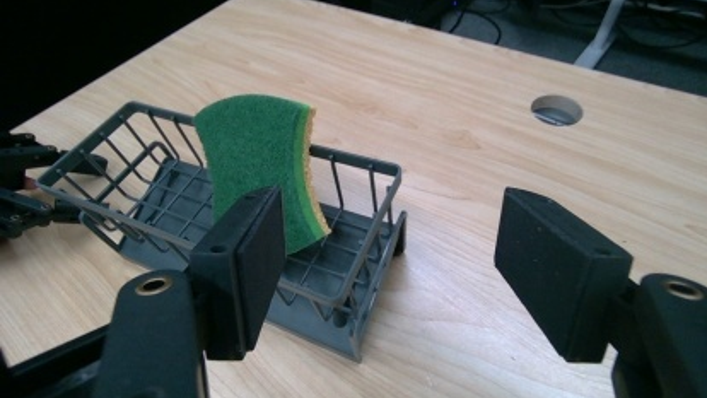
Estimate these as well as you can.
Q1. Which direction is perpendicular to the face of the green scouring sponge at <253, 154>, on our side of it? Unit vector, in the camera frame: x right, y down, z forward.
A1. (-0.32, 0.15, -0.93)

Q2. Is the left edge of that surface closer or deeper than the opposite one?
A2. deeper

